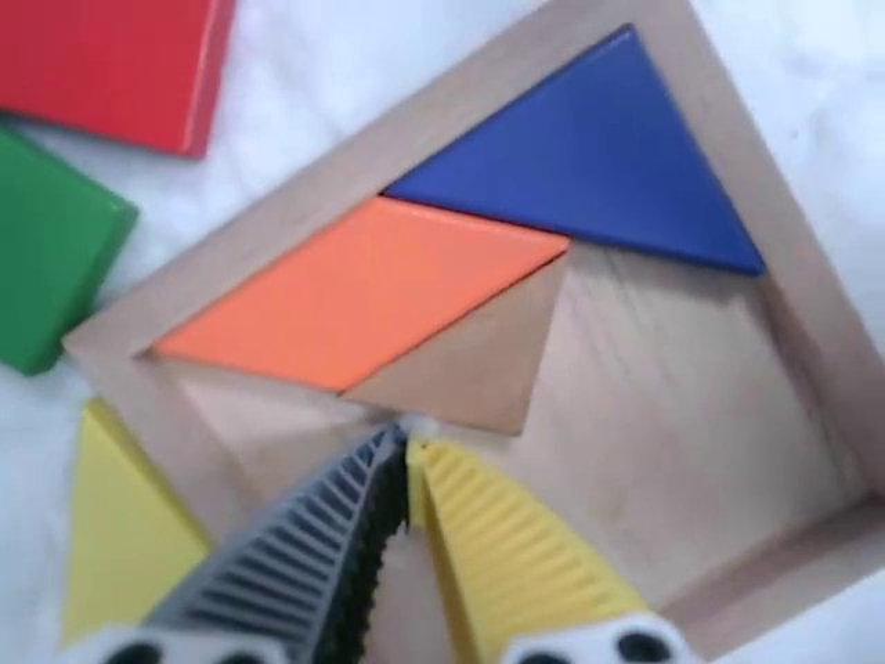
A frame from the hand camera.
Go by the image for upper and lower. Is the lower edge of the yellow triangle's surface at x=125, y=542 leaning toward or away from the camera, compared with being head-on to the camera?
Away
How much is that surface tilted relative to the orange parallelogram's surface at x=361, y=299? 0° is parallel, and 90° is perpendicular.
5°
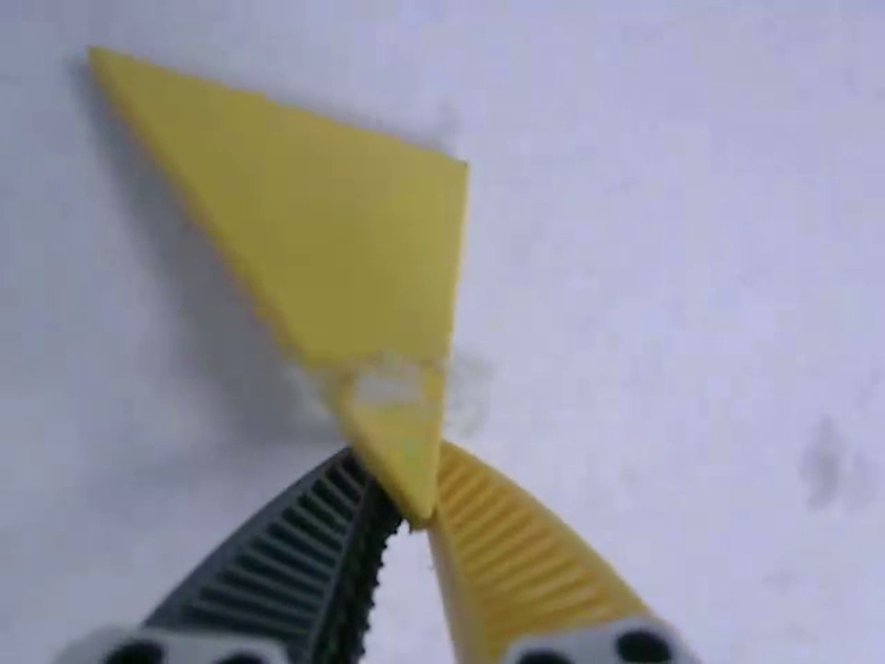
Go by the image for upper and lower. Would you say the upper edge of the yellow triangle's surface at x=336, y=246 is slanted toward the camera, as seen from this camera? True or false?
False
